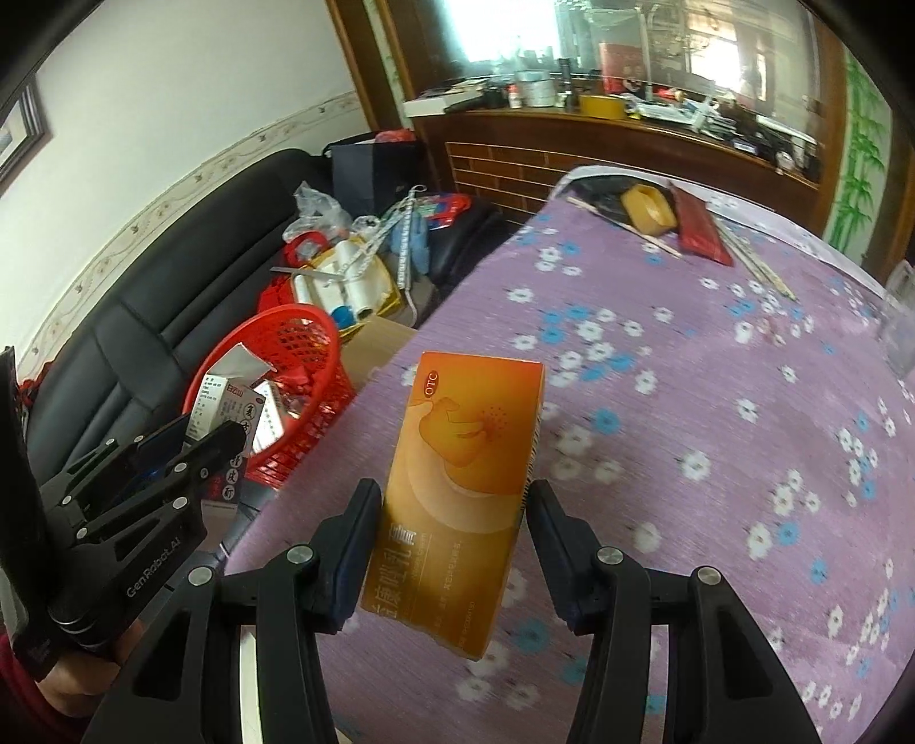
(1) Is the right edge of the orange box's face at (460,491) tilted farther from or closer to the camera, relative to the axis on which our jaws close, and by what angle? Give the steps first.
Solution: Normal (right, down, forward): x=-0.24, y=-0.43, z=-0.87
Line between the fingertips: x=1.00, y=0.00, z=0.02
Result: 15 deg closer
